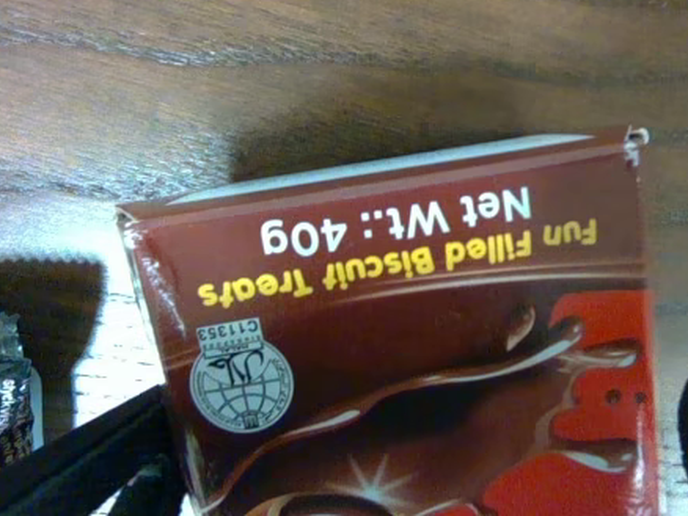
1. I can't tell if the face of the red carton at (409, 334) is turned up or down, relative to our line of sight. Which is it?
down
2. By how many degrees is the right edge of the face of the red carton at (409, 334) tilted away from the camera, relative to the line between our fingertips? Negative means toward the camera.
4
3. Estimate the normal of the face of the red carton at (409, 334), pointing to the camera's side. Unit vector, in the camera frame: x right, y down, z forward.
x=-0.09, y=0.22, z=-0.97
